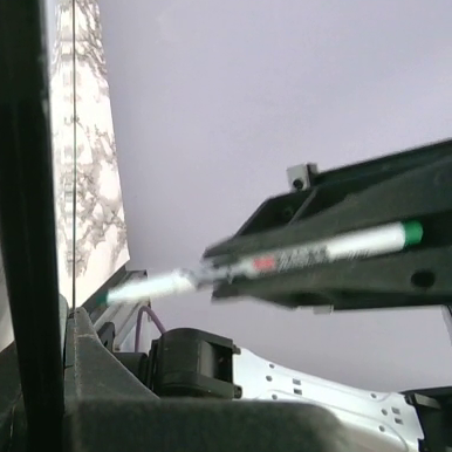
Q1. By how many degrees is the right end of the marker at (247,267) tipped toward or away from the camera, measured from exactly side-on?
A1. 13° away

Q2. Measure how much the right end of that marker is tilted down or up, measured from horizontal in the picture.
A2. 12° up

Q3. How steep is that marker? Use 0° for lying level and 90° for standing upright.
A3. 75°

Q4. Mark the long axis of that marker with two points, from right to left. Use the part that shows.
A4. (423,231) and (104,297)

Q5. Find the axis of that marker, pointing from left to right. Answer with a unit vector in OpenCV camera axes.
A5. x=0.96, y=-0.21, z=0.18

